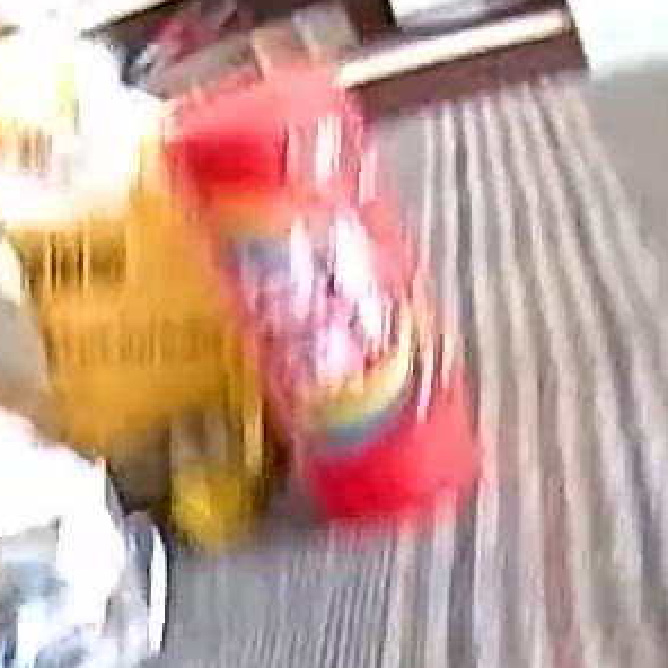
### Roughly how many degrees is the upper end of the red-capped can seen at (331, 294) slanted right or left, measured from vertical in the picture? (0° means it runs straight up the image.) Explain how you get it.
Ends: upper (253, 75); lower (408, 519)
Result: left by 19°

